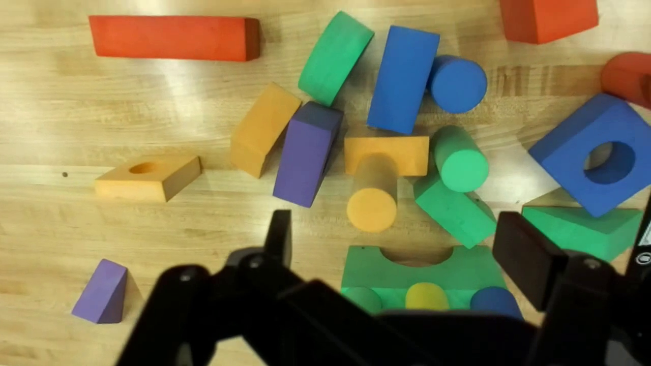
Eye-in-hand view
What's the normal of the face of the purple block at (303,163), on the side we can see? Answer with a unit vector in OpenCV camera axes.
x=-0.16, y=0.37, z=-0.92
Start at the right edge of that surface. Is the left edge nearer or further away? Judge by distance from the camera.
Further away.
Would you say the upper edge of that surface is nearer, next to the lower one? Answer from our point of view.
Yep.
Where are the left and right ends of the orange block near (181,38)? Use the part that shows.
(92,38) and (259,39)
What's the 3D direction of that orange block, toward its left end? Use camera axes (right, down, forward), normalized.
x=-0.99, y=-0.06, z=0.15
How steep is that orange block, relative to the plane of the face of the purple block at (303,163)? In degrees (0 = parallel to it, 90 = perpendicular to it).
0°.
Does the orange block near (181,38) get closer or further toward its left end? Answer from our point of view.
Further.
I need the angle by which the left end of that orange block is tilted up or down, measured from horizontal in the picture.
0°.
